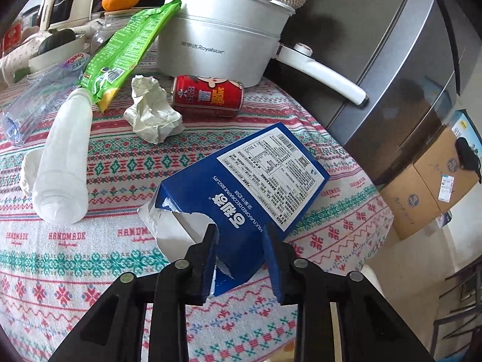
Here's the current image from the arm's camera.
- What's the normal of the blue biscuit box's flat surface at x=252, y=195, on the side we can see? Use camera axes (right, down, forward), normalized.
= [0.40, -0.42, -0.81]
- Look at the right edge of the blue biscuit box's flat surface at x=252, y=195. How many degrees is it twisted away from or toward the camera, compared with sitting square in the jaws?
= 23° away
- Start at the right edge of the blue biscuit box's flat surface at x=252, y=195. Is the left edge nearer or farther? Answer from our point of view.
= nearer
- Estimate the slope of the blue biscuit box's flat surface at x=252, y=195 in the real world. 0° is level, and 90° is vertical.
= 12°
